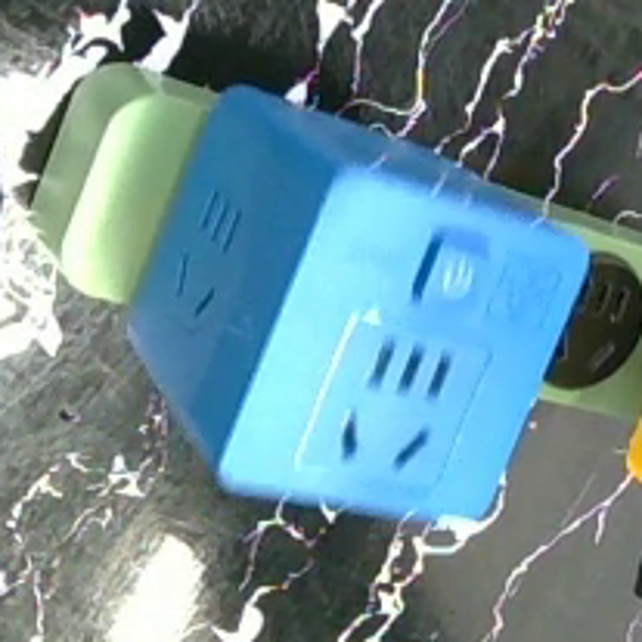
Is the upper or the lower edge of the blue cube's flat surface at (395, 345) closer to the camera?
Upper.

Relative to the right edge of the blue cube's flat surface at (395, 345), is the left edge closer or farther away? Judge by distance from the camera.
Closer.

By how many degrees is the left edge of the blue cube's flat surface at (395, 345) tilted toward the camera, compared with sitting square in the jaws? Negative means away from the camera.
24

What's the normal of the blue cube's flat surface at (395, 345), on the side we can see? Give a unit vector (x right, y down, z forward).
(0.39, 0.37, -0.85)

